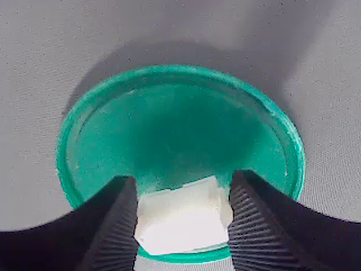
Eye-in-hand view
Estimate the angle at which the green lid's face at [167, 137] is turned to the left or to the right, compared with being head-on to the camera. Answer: 5 deg to the left
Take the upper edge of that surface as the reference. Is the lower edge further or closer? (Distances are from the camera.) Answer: further
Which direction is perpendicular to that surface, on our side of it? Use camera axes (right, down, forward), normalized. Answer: (-0.04, 0.34, -0.94)
